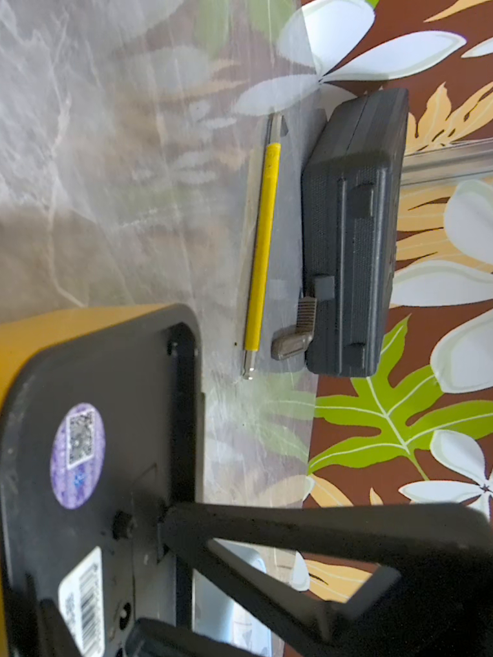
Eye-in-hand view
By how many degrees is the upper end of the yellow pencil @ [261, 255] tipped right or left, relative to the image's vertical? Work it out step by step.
Ends: upper [277, 114]; lower [248, 378]
Result: 6 degrees right.

